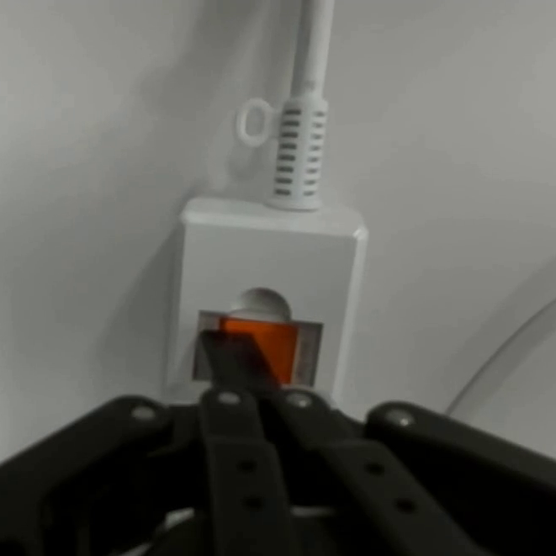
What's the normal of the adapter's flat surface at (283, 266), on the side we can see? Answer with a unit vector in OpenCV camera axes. (-0.02, 0.25, -0.97)
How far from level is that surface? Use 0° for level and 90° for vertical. 2°.
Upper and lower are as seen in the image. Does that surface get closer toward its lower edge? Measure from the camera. No.
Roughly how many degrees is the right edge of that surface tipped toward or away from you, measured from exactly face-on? 1° toward me.
